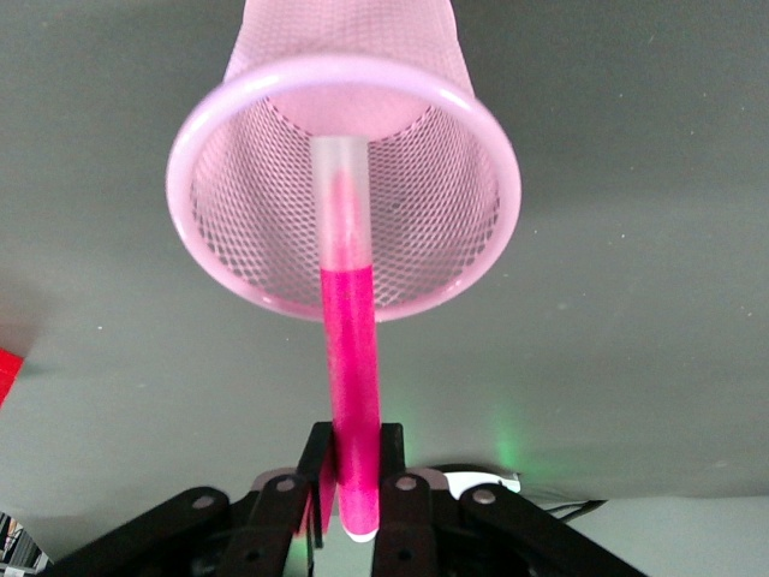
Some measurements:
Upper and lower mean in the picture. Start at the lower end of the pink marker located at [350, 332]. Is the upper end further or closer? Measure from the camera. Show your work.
Ends: upper [338, 136]; lower [363, 540]
Axis, lower to upper (right, down, forward): (-0.04, -0.96, -0.26)
Result: closer
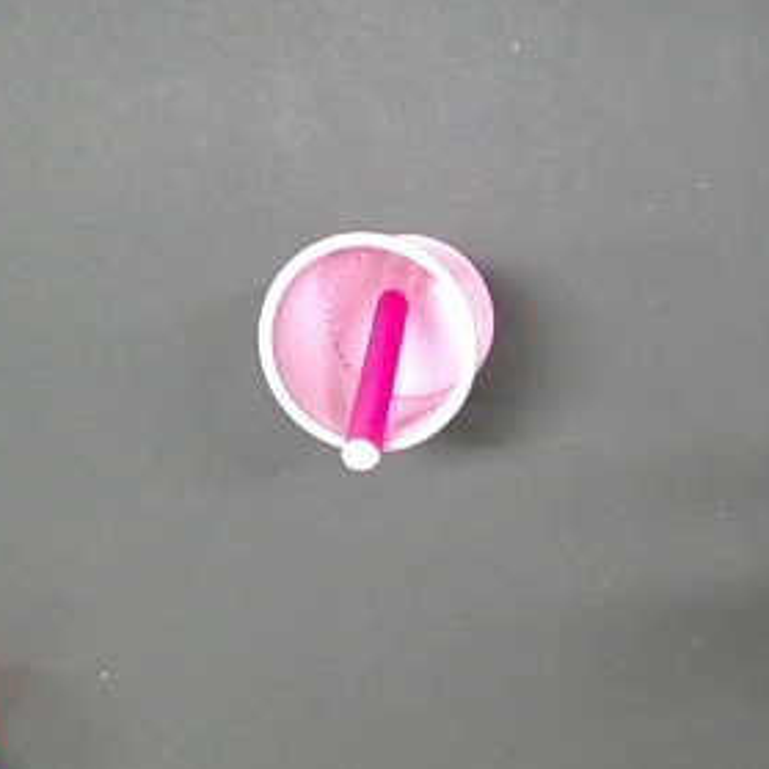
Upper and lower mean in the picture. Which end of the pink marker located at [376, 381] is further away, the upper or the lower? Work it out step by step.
Ends: lower [357, 471]; upper [395, 290]
Axis, upper to lower (right, down, forward): (-0.15, 0.71, -0.69)
Result: upper
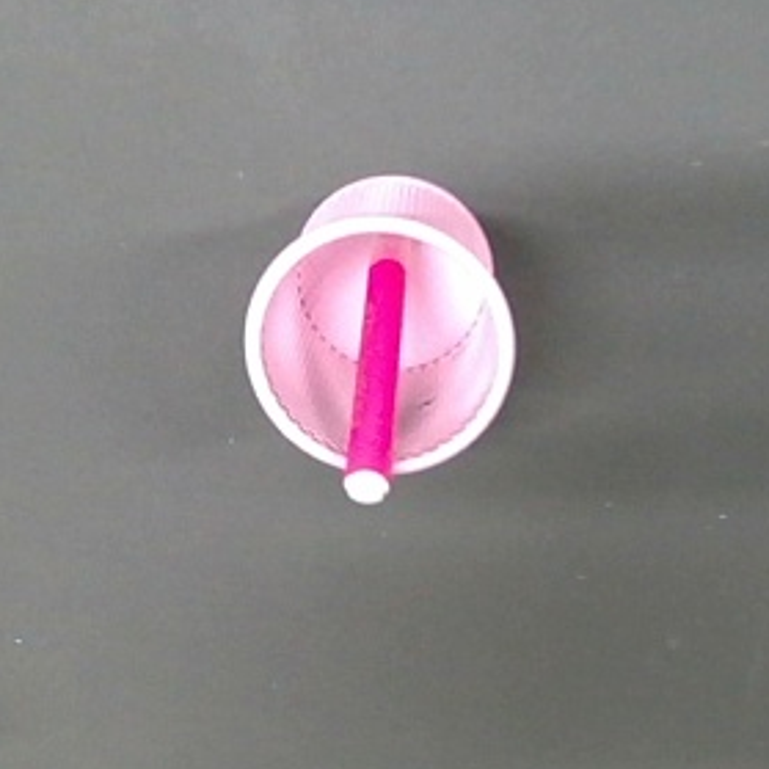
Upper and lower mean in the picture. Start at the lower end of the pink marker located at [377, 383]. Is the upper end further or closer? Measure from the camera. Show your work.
Ends: upper [389, 260]; lower [364, 503]
Axis, lower to upper (right, down, forward): (0.08, -0.81, 0.57)
Result: further
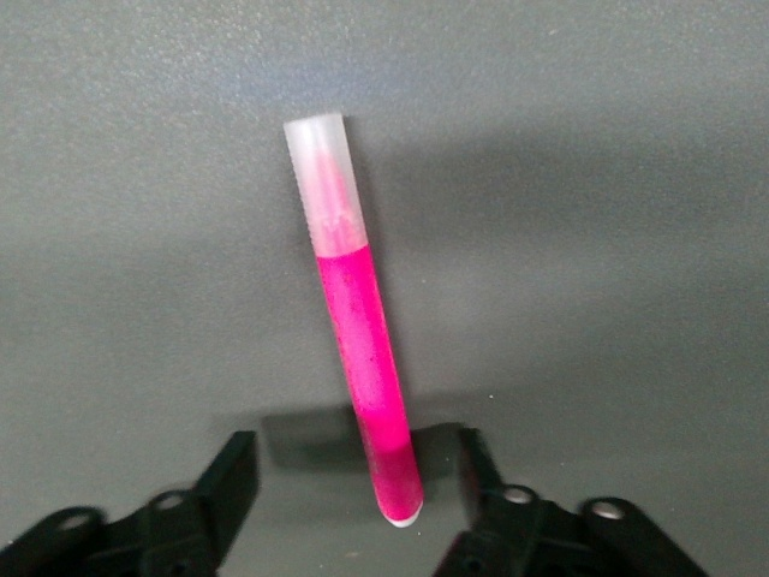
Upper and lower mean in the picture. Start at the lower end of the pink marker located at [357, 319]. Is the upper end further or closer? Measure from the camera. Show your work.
Ends: upper [311, 117]; lower [405, 526]
Axis, lower to upper (right, down, forward): (-0.19, -0.94, -0.27)
Result: closer
